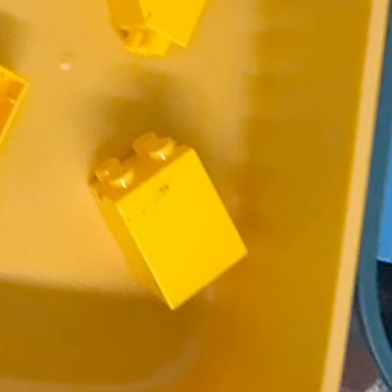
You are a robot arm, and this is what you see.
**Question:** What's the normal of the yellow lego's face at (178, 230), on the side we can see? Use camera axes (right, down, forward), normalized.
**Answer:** x=0.38, y=0.18, z=-0.91

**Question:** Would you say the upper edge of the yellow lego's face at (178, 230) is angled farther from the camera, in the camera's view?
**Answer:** no

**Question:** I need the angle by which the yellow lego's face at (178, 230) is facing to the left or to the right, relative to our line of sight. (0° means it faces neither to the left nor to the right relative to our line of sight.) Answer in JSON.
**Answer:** {"direction": "right", "degrees": 22}

